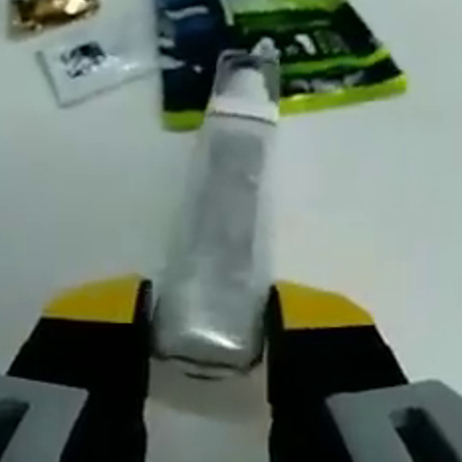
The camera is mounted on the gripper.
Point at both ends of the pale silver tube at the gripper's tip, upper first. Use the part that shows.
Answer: (x=253, y=37) and (x=199, y=372)
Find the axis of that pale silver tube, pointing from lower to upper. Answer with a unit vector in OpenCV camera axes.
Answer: [0.13, -0.85, 0.51]
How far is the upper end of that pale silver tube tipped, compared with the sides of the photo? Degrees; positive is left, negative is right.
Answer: -9
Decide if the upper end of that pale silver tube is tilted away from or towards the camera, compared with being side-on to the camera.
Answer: away from the camera
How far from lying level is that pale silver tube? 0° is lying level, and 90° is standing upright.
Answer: 1 degree
